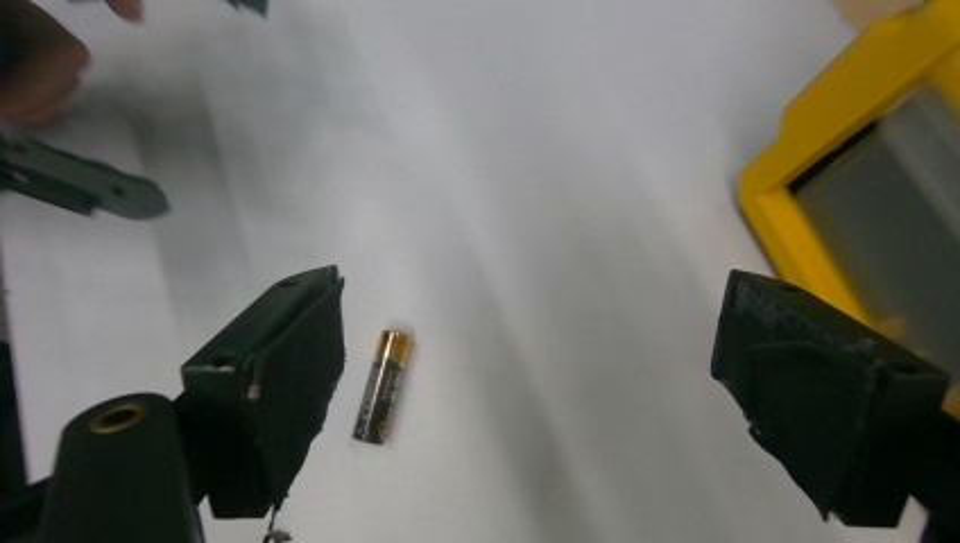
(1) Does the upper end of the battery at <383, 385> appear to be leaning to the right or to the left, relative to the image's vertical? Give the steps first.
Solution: Ends: upper <398, 331>; lower <367, 442>
Result: to the right
